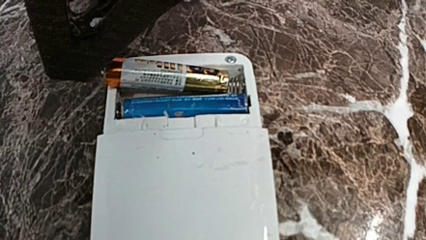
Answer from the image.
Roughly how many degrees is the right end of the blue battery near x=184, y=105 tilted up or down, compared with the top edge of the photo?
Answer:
up by 2 degrees
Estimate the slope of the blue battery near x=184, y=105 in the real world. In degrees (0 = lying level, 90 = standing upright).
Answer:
1 degree
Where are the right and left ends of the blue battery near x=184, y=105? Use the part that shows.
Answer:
x=247, y=104 and x=121, y=110
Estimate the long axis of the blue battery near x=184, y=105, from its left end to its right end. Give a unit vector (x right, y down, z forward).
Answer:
(1.00, -0.03, 0.04)
